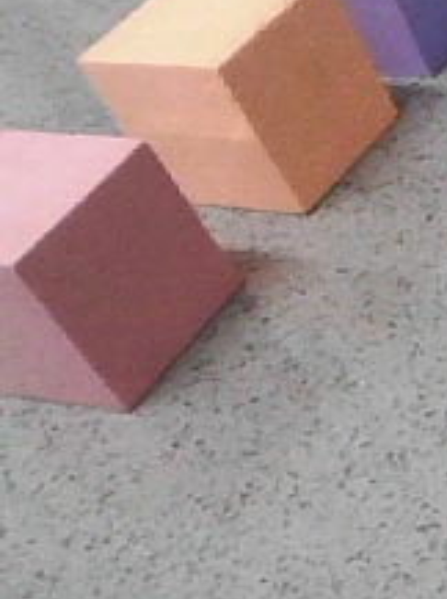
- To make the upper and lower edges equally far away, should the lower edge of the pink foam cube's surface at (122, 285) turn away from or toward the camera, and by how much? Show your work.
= Normal (right, down, forward): x=0.69, y=0.09, z=-0.72
Result: Turn it 6 deg toward the camera
